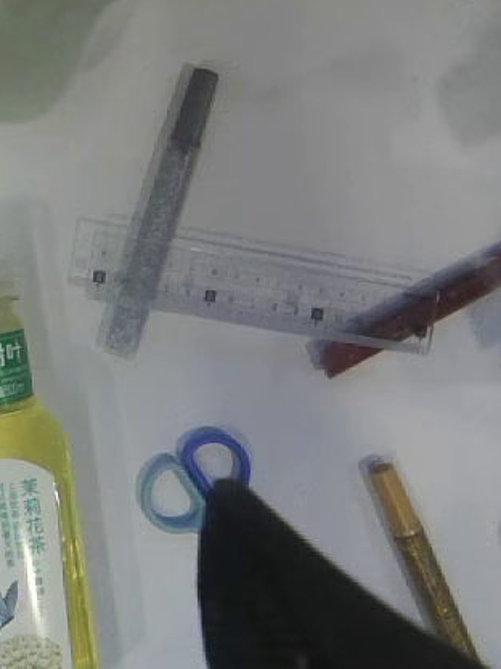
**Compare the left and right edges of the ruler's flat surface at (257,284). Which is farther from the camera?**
The right edge

